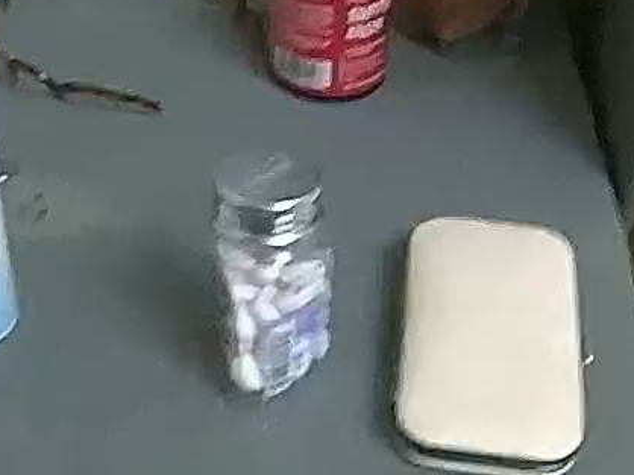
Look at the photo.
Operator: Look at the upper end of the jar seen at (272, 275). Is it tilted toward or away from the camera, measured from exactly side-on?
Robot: Toward
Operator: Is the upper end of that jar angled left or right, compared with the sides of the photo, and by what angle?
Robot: 5° left
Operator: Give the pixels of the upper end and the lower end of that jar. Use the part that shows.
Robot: (261, 154) and (283, 396)
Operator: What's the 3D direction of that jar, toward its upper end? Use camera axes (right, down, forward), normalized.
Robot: (-0.05, -0.83, -0.55)
